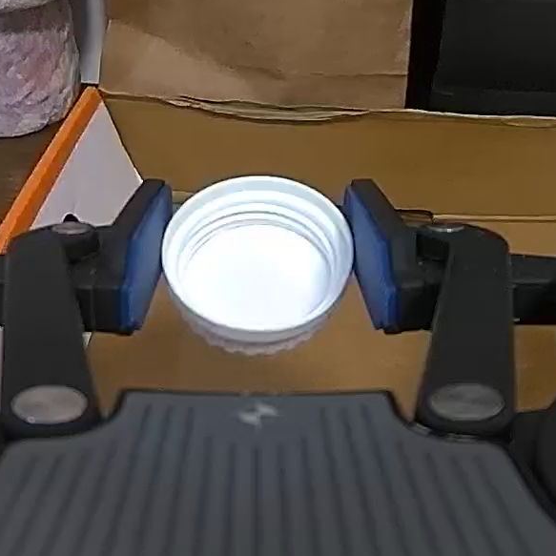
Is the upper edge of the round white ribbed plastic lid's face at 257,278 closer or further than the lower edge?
further
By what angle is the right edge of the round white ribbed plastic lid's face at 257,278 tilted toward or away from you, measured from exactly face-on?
1° away from me
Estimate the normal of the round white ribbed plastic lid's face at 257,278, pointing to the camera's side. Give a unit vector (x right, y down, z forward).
[0.03, -0.56, -0.83]
